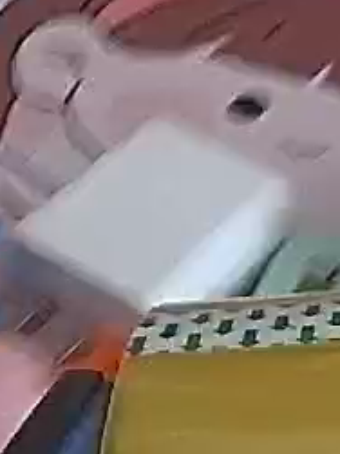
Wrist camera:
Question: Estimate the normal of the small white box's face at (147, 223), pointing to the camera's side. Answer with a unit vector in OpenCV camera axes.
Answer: x=0.03, y=-0.70, z=-0.71

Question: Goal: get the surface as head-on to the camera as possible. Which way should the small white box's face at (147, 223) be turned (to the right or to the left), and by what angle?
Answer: turn it 2 degrees to the left

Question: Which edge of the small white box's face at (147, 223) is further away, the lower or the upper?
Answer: the upper edge

